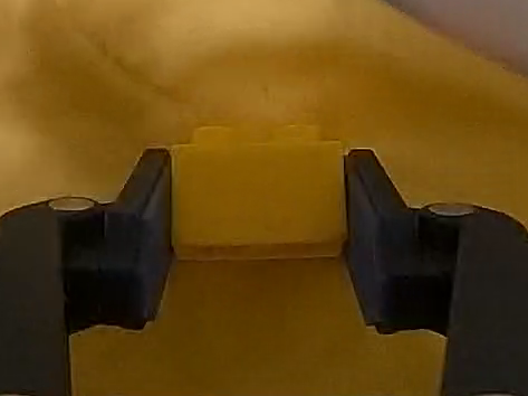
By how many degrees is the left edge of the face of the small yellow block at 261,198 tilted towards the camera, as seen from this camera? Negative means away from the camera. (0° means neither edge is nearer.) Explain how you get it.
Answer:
Normal (right, down, forward): [0.02, -0.25, -0.97]
Result: 1
